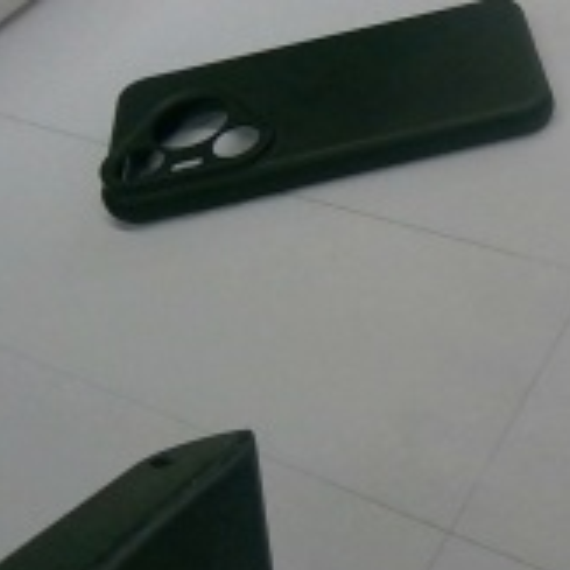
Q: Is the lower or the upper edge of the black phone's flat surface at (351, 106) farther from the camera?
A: The upper edge.
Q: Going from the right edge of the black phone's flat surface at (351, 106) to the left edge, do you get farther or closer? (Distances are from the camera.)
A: Farther.
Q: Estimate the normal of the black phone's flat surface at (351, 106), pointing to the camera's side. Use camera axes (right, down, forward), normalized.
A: [-0.37, -0.64, -0.68]
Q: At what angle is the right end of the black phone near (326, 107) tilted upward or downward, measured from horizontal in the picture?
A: Upward by 12 degrees.
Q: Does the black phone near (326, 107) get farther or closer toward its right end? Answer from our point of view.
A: Closer.
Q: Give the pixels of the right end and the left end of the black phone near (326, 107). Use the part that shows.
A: (544, 60) and (86, 160)
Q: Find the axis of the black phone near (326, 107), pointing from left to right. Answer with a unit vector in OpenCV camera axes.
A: [0.93, -0.24, -0.28]
